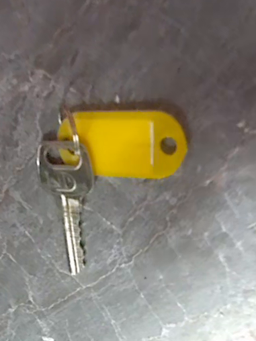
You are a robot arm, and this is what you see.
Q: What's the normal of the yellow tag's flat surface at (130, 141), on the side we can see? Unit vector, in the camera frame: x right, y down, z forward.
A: (-0.31, 0.23, -0.92)
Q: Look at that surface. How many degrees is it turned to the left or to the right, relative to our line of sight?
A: 18° to the left
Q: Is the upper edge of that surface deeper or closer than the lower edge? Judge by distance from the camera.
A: closer
